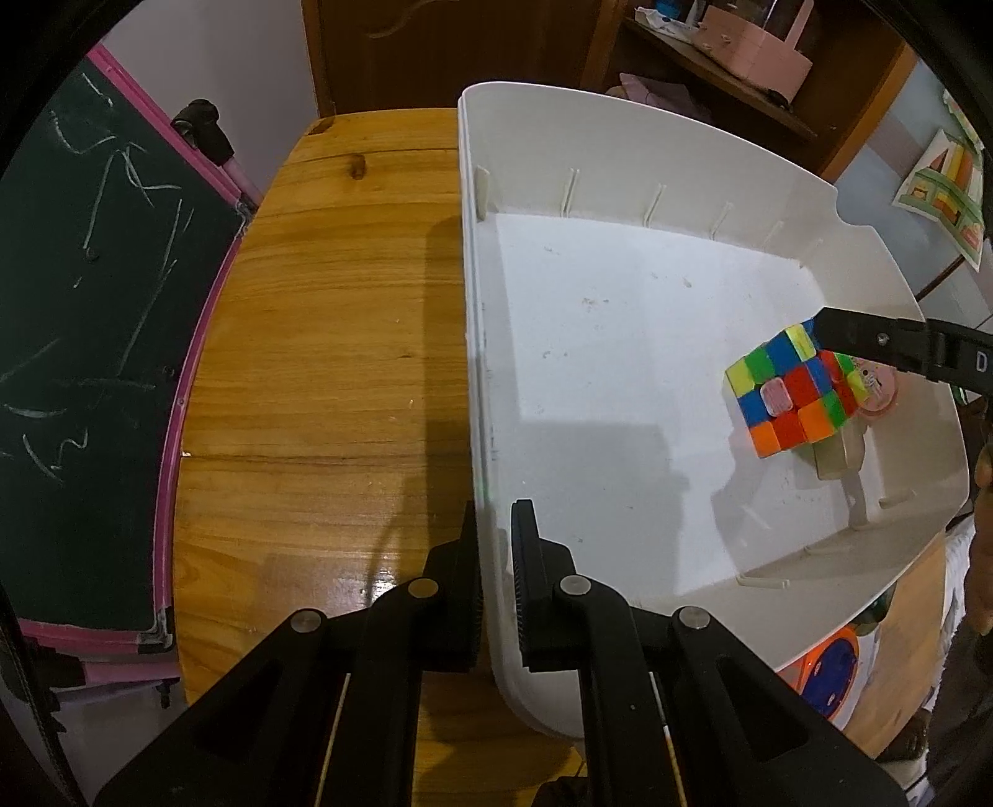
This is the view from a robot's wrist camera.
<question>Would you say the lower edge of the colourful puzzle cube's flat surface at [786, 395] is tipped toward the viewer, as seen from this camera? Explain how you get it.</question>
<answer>Normal (right, down, forward): (-0.90, 0.20, -0.39)
Result: no</answer>
